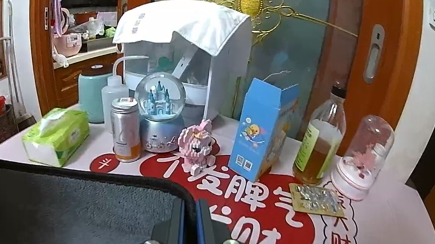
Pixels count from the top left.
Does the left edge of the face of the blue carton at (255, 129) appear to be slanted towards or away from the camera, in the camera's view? Away
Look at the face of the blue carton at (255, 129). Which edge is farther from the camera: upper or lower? Lower
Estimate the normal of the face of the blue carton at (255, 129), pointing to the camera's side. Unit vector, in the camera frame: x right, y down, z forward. x=-0.63, y=0.26, z=-0.73
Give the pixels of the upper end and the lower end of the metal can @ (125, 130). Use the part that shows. (124, 97) and (127, 162)
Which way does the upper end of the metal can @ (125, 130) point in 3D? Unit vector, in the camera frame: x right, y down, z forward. x=0.17, y=-0.91, z=-0.38
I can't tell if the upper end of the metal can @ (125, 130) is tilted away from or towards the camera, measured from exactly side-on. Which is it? Towards
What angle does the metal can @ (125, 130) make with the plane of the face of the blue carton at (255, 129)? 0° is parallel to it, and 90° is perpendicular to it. 4°
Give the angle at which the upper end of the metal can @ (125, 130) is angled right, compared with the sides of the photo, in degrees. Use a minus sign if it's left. -2
